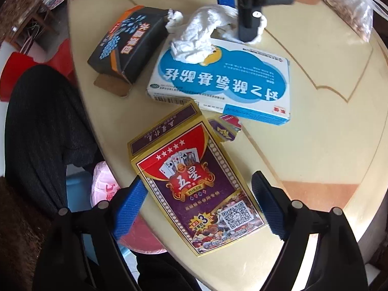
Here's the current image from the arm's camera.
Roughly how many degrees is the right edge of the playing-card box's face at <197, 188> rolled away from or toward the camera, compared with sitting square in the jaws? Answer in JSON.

{"direction": "toward", "degrees": 4}

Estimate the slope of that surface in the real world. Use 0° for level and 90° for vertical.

6°

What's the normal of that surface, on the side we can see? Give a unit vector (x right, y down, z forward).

[-0.11, 0.04, -0.99]

